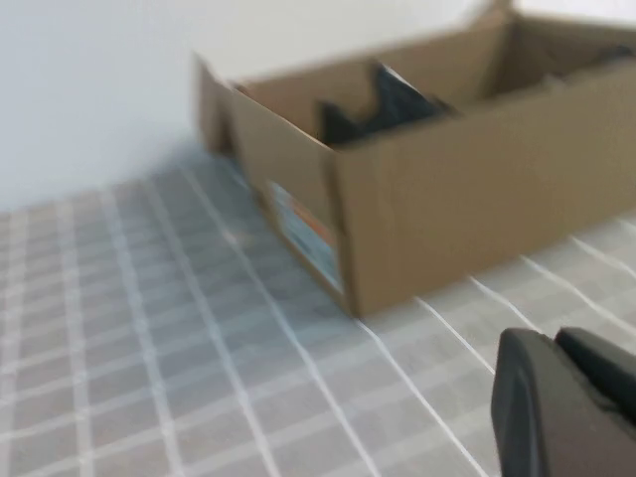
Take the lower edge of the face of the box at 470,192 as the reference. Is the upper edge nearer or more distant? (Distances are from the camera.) Nearer
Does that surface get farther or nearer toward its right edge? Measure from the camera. Farther
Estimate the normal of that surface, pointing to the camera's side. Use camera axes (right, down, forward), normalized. [0.40, 0.40, -0.82]
